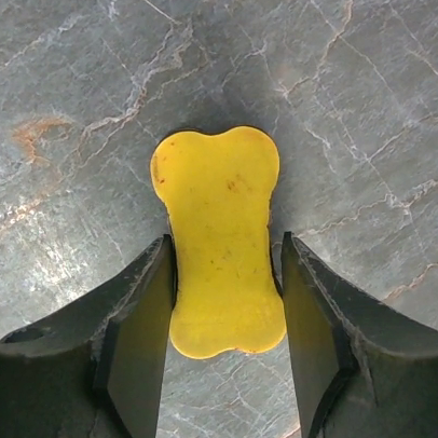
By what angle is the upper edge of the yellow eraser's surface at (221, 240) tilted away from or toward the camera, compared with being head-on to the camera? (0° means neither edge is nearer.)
toward by 13°
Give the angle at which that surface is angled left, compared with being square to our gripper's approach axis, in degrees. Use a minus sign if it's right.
-5
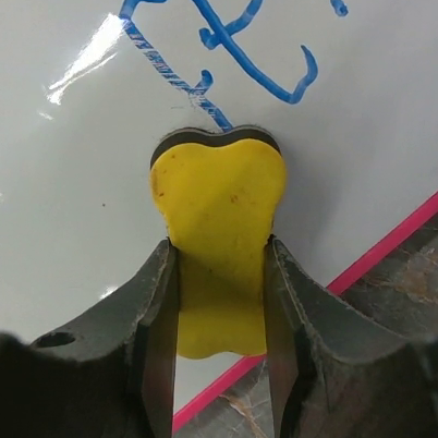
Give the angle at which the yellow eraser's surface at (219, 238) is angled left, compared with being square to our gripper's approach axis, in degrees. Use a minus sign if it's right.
-5
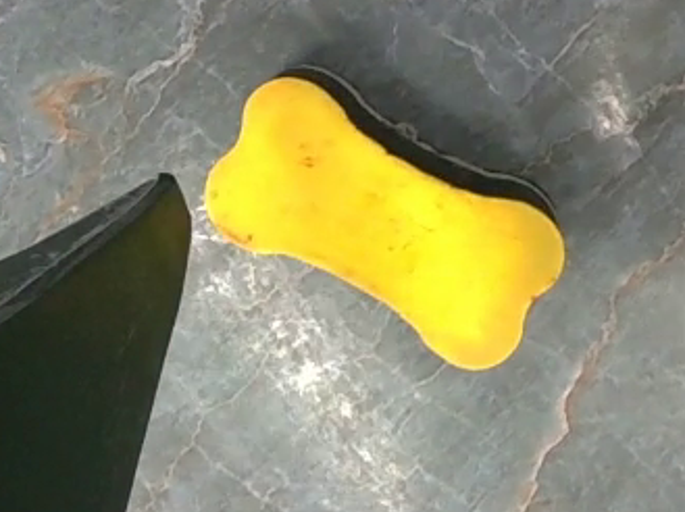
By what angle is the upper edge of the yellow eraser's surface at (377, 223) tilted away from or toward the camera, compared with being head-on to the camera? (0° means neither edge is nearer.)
toward by 12°
